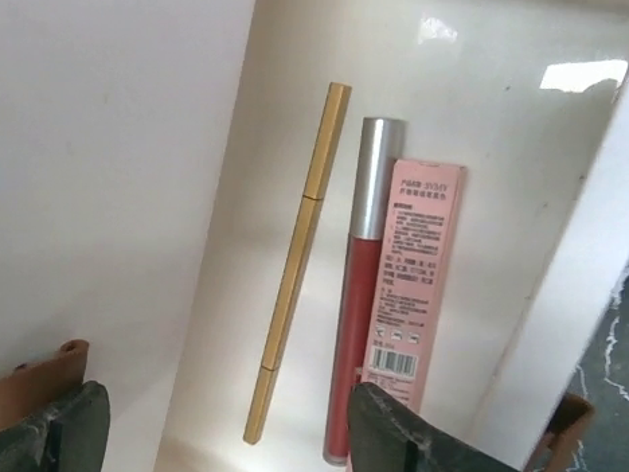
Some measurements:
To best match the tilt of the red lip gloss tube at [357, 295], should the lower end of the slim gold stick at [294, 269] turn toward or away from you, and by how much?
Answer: Turn it toward me by 2°.
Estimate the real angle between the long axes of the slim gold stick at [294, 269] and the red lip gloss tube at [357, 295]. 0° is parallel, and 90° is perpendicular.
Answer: 8°.
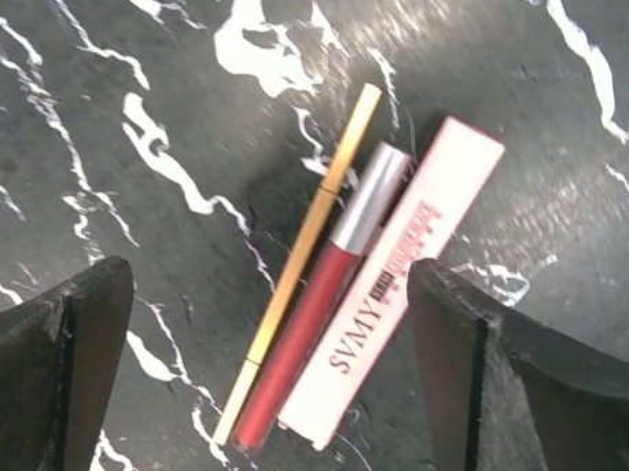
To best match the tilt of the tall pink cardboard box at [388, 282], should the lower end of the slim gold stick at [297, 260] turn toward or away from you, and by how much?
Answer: 0°.
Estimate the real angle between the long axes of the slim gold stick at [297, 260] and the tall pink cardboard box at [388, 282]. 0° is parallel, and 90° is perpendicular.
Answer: 5°.
